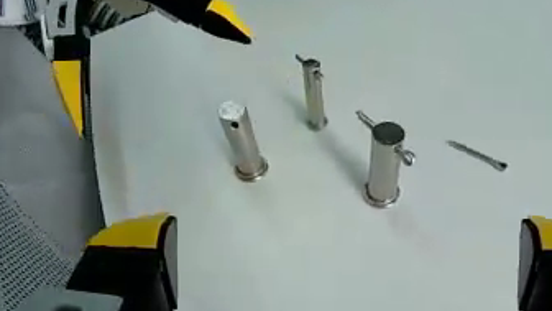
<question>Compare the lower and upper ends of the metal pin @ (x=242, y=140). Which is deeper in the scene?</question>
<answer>The lower end.</answer>
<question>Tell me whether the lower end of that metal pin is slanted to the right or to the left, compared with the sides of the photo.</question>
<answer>To the right.</answer>
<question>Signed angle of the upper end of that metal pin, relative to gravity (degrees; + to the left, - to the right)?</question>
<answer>0</answer>
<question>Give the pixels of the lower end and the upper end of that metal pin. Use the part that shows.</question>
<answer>(x=256, y=179) and (x=230, y=100)</answer>
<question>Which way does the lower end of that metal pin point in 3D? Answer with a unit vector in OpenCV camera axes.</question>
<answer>(0.15, 0.62, 0.77)</answer>
